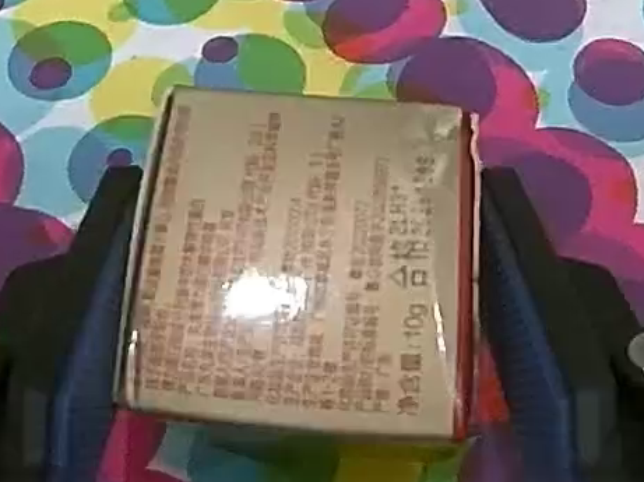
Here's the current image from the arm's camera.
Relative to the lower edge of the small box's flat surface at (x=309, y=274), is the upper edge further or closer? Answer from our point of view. further
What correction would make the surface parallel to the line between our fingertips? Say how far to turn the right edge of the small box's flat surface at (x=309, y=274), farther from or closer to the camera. turn it farther from the camera by 1°
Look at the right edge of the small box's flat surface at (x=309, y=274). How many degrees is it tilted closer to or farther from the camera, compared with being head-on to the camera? 0°
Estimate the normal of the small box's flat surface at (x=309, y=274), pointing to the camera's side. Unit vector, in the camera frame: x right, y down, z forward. [0.01, -0.30, -0.95]
